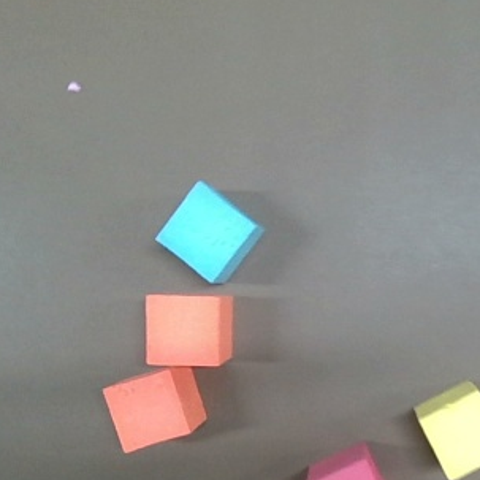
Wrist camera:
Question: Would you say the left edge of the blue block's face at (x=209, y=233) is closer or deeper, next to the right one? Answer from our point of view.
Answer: Deeper.

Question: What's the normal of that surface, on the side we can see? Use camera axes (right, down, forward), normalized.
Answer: [-0.19, -0.05, -0.98]

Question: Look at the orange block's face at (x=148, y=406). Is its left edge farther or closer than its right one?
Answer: Farther.

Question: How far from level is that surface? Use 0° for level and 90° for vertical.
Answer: 2 degrees.

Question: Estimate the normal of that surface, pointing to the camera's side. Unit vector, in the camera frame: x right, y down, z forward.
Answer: [-0.17, -0.03, -0.98]

